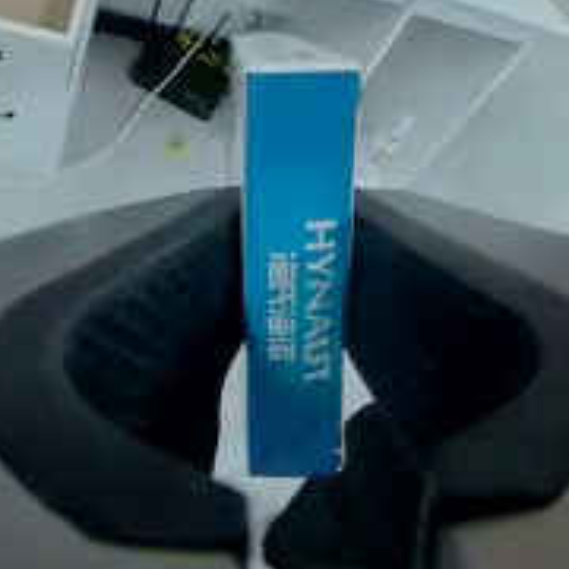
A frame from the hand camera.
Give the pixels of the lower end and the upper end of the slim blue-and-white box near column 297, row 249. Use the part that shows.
column 285, row 477 and column 305, row 45
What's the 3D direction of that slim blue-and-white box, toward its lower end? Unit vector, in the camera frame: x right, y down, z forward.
[-0.03, 0.80, 0.60]
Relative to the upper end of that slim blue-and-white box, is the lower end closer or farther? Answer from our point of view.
Farther
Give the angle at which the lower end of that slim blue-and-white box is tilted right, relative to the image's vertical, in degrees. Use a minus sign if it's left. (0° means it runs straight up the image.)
-3
